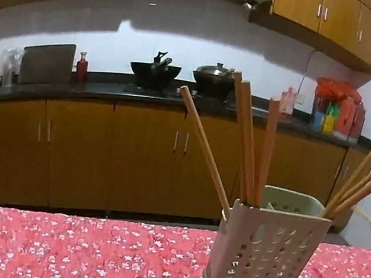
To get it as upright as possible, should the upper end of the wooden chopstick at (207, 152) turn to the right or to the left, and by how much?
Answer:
Turn it 31° to the right
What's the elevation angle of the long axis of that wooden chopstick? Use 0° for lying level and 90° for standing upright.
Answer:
59°
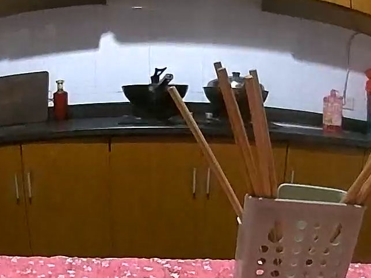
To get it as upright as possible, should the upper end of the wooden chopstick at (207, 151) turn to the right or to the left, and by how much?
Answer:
Turn it 31° to the right
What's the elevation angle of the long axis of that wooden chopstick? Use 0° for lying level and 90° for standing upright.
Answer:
59°
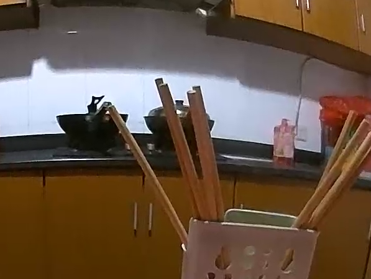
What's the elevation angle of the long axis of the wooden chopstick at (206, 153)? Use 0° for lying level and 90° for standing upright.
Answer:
60°
